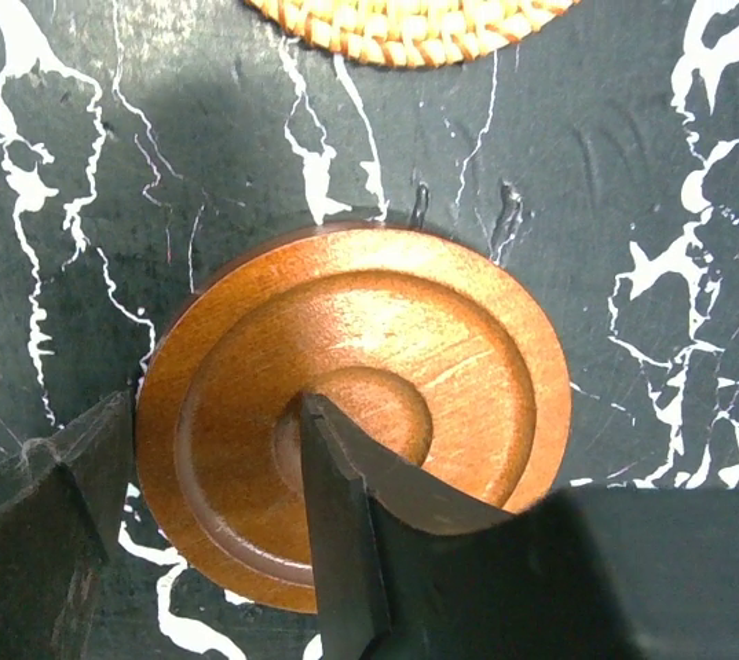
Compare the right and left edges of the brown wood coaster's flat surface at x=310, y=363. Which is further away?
The right edge.
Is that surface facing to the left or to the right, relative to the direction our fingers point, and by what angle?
3° to the right.
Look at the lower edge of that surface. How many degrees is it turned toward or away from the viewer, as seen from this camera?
23° away from the viewer.
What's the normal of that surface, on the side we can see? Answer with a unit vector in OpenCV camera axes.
x=0.25, y=0.34, z=-0.91
